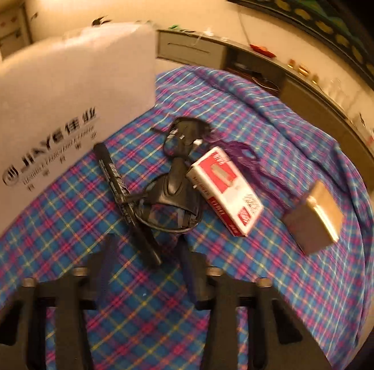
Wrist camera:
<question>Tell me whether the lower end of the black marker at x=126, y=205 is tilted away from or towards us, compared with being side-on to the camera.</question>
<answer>towards</answer>
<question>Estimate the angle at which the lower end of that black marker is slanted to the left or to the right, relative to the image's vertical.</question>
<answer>right by 26°</answer>
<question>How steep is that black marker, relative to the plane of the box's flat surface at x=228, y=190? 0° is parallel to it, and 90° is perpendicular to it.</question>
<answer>18°</answer>
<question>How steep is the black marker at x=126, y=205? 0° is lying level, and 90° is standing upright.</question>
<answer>0°</answer>
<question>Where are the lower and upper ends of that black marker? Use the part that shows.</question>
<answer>x=156, y=267 and x=97, y=143</answer>
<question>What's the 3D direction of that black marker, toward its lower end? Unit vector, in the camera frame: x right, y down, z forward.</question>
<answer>[0.54, 0.75, -0.39]</answer>
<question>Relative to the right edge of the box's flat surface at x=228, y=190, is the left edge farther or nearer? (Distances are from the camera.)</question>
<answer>nearer</answer>
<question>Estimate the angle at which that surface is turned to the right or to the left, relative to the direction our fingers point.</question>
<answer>right by 14°</answer>
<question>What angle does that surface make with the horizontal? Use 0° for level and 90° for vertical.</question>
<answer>19°</answer>
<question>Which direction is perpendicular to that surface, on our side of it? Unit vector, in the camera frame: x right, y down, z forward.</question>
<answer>[0.41, -0.33, -0.85]</answer>
